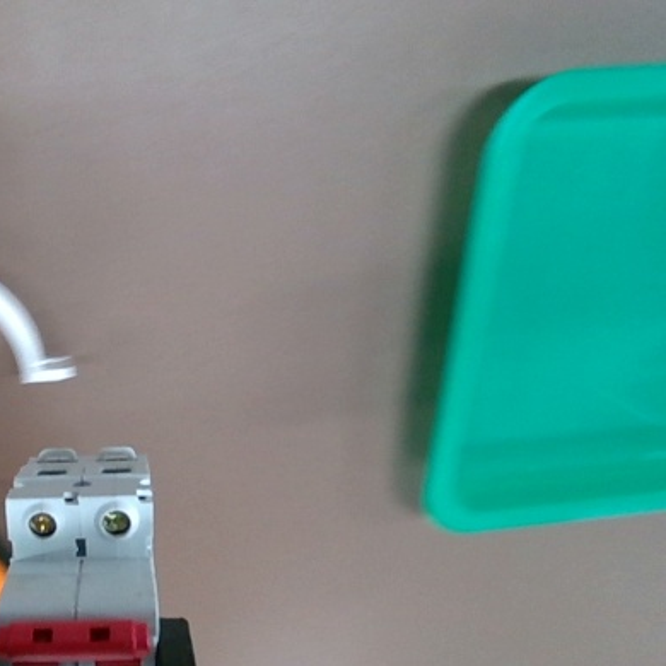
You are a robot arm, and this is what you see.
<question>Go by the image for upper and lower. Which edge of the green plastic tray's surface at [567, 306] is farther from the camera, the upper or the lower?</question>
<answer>the lower edge</answer>
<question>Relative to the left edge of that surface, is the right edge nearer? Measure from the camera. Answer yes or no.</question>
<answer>no</answer>
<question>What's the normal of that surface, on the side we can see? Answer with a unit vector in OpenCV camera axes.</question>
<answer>[0.40, 0.33, -0.86]</answer>
